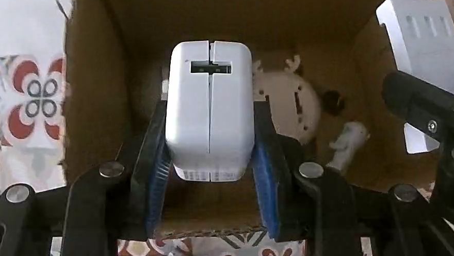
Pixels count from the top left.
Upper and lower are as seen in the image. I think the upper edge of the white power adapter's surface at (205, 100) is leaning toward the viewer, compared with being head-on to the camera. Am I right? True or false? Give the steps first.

Normal (right, down, forward): x=0.08, y=-0.20, z=-0.98
Result: false

